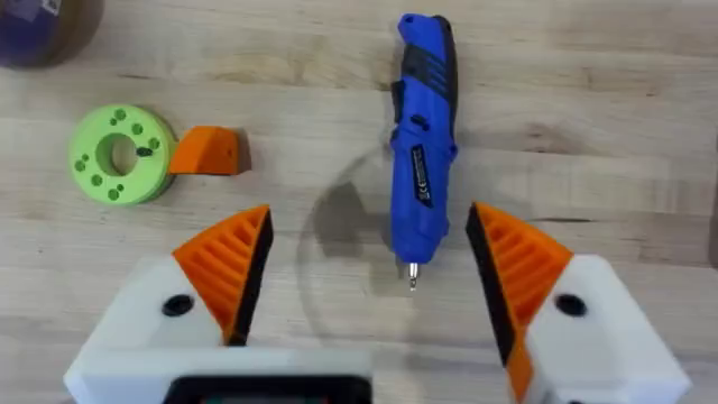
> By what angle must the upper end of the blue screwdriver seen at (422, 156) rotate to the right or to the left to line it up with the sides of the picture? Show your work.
Ends: upper (432, 14); lower (412, 289)
Result: turn it 4 degrees left
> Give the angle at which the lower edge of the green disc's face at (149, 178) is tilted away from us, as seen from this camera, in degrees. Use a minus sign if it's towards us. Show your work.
Normal (right, down, forward): x=-0.05, y=0.05, z=-1.00
Result: 0
